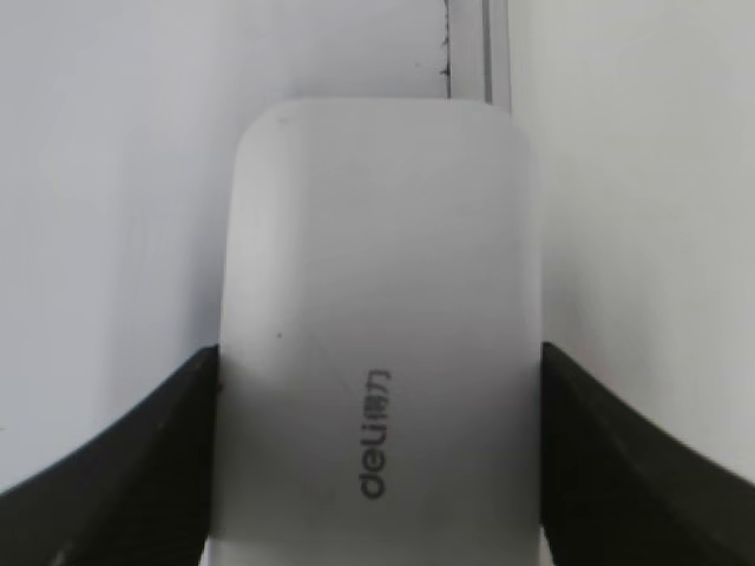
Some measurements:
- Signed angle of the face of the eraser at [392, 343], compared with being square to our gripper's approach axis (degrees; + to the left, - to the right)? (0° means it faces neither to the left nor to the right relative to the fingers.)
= 1
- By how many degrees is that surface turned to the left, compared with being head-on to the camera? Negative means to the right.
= -2
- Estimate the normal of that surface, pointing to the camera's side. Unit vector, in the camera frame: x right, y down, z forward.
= [0.01, -0.10, -0.99]
